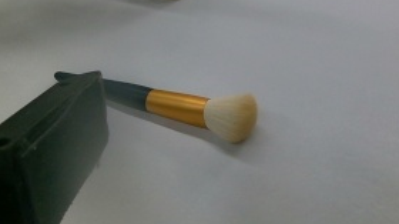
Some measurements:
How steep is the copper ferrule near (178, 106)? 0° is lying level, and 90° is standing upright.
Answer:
2°
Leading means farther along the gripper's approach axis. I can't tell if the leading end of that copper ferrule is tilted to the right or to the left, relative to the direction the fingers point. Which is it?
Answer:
Left
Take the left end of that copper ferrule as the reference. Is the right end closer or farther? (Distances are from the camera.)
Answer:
Closer
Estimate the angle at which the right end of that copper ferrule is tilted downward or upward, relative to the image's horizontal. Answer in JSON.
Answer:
{"direction": "down", "degrees": 13}
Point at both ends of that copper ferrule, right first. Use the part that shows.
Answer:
(209, 114) and (146, 99)
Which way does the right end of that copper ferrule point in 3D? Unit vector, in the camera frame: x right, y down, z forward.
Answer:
[0.88, 0.21, -0.42]
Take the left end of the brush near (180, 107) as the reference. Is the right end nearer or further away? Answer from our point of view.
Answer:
Nearer
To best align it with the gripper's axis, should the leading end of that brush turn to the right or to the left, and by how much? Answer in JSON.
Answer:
{"turn": "right", "degrees": 61}
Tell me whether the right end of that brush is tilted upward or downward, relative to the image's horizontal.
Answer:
Down
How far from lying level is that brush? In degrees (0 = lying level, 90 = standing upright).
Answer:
7°
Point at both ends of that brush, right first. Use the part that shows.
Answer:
(255, 124) and (101, 88)
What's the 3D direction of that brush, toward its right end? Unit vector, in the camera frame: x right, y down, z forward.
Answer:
[0.84, 0.20, -0.51]
